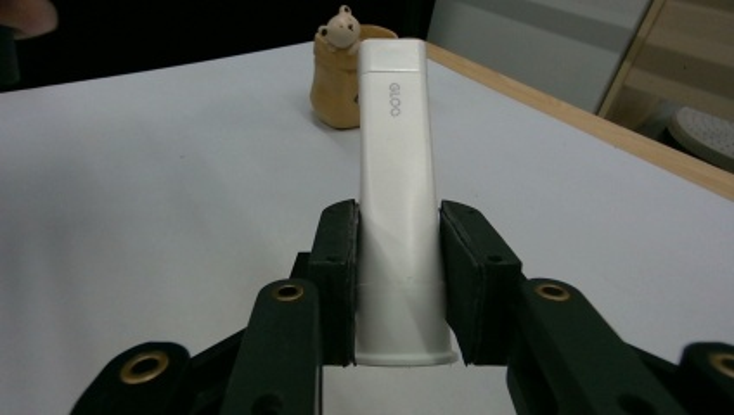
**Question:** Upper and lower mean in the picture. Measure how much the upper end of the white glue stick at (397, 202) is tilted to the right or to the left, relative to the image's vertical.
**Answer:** 3 degrees to the left

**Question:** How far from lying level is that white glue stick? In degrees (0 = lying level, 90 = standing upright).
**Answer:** 30 degrees

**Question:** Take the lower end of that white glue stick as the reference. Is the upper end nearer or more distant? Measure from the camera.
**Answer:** More distant

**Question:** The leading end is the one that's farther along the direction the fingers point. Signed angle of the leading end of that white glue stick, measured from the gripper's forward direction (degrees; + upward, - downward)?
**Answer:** 53

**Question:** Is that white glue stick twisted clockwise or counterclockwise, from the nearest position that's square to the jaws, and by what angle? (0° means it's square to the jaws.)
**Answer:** 1 degree counterclockwise

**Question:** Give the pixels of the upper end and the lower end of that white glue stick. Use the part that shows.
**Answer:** (390, 38) and (405, 365)

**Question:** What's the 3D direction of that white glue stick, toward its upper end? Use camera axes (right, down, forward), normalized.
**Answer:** [-0.02, -0.95, 0.32]

